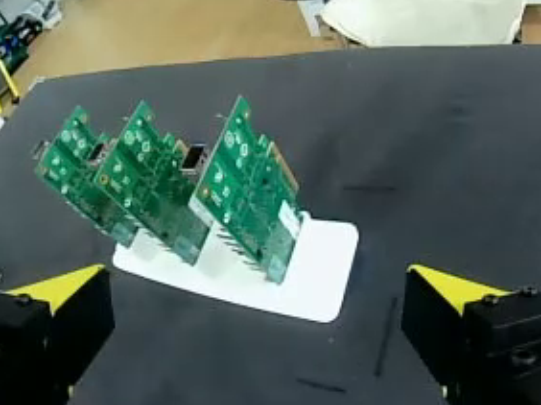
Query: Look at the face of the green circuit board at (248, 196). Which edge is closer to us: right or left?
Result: the left edge
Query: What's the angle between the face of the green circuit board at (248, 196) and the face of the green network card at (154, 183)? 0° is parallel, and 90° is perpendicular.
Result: 2 degrees
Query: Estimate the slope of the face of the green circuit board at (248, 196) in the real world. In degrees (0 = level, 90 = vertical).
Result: 89 degrees
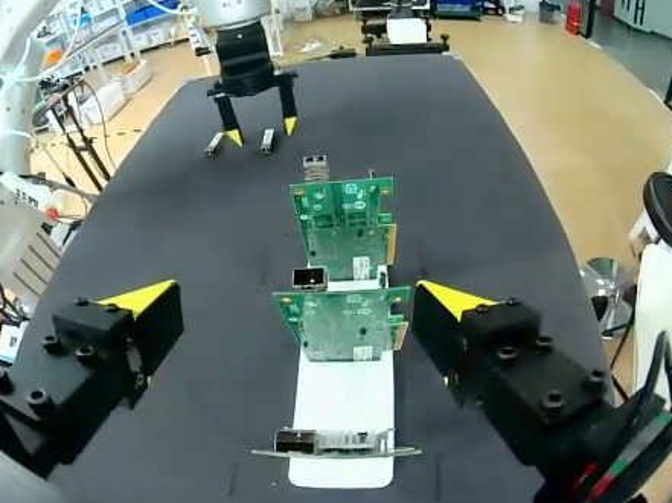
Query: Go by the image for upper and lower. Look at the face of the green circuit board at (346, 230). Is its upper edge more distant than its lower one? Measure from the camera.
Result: no
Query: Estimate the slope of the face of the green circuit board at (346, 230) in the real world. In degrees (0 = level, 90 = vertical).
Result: 90 degrees
